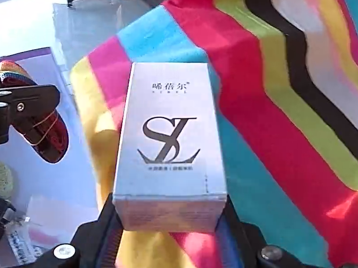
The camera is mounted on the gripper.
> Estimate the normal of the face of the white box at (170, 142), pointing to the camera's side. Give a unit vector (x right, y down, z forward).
(0.04, -0.60, -0.80)
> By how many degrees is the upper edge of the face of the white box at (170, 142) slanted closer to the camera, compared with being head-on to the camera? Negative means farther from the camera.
-35
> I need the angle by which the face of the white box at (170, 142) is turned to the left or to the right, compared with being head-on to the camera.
right by 1 degree
